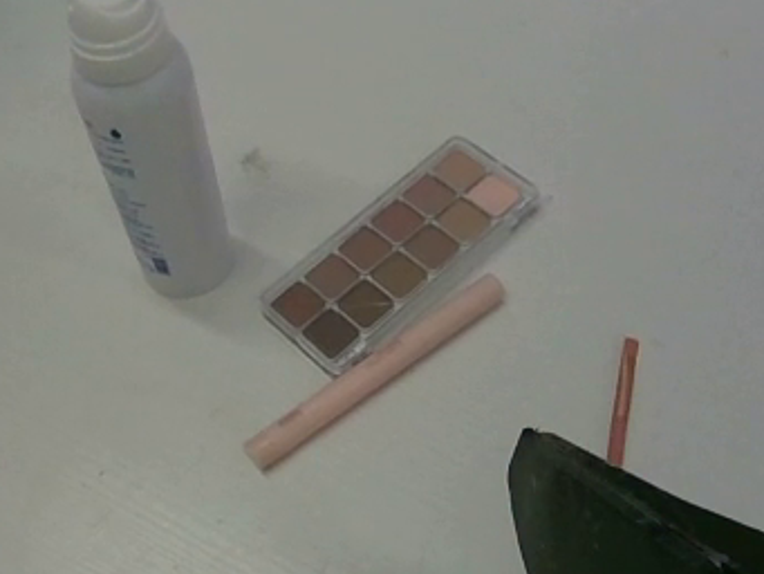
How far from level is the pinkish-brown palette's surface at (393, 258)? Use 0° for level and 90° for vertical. 1°
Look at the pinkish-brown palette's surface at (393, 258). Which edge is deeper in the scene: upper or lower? the upper edge
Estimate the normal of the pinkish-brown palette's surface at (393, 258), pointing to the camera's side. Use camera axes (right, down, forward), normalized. (0.02, -0.54, -0.84)
